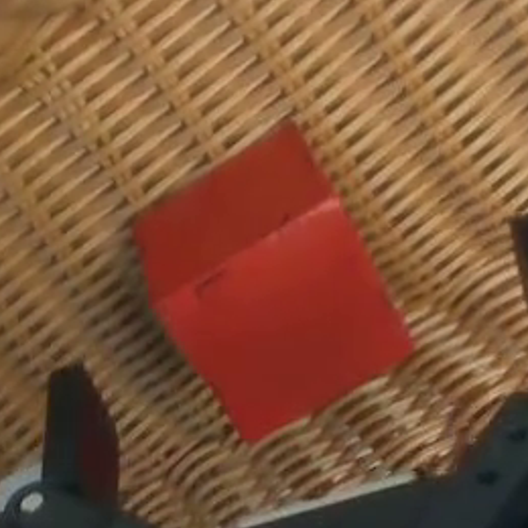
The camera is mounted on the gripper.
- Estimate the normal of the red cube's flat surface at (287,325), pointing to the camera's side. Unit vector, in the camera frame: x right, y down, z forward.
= [0.17, 0.48, -0.86]
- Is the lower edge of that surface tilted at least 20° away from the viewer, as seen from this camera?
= Yes
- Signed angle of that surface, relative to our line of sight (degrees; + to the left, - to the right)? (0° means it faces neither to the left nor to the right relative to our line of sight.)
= -13
